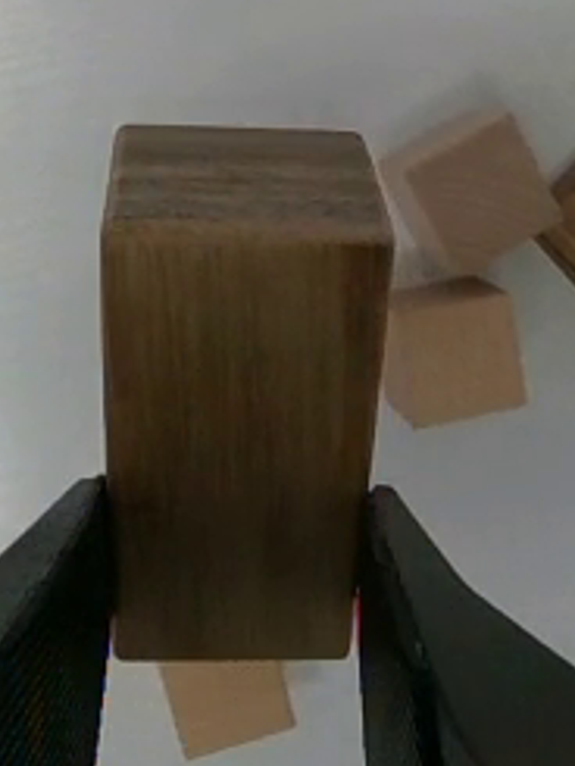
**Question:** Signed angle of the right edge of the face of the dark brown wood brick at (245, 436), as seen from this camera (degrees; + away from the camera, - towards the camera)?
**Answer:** 0

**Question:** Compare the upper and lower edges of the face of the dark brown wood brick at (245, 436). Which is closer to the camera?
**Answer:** The upper edge.

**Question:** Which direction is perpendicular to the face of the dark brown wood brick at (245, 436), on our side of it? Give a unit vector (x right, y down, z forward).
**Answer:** [0.02, 0.51, -0.86]

